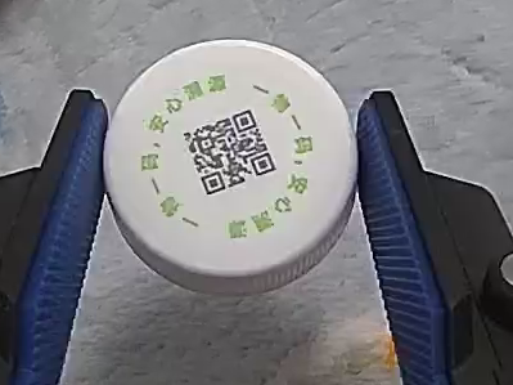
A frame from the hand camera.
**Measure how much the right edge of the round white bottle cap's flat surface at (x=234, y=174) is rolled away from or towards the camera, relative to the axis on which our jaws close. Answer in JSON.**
{"direction": "towards", "degrees": 3}

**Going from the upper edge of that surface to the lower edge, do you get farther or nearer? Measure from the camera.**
Nearer.

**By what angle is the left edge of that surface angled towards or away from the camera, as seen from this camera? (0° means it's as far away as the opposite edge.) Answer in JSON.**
{"direction": "away", "degrees": 2}

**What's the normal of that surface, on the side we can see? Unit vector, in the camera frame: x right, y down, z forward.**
x=-0.01, y=-0.28, z=-0.96

